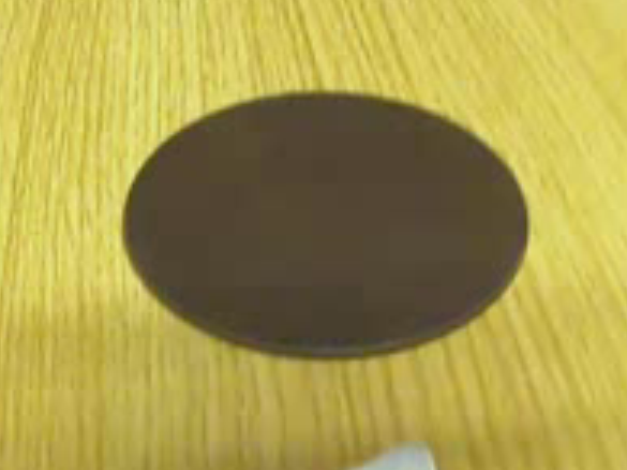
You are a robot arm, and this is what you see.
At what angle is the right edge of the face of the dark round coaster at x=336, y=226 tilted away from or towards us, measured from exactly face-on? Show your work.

Normal (right, down, forward): (0.00, -0.70, -0.71)
Result: Away from us by 1°.

